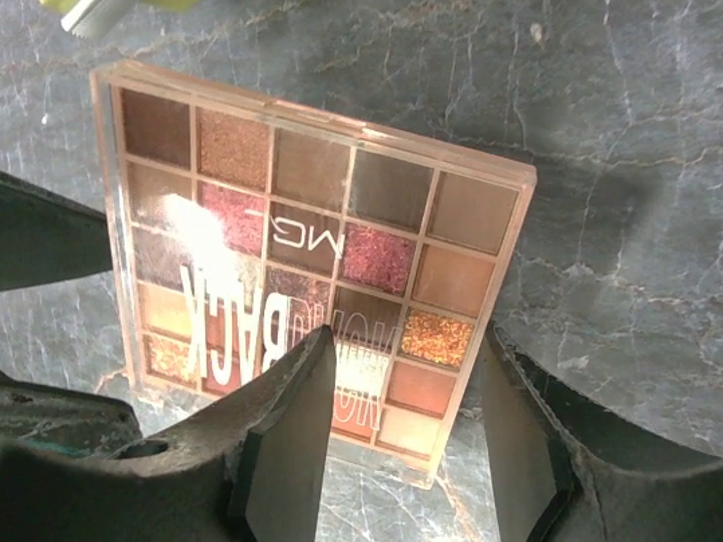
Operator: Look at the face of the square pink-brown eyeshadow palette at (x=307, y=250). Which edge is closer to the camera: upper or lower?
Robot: Upper
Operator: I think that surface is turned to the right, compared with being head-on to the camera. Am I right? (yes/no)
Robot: No
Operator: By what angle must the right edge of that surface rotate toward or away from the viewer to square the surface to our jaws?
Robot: Turn it 13 degrees away from the viewer
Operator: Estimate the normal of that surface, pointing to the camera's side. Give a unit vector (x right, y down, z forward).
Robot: x=-0.29, y=0.50, z=-0.82
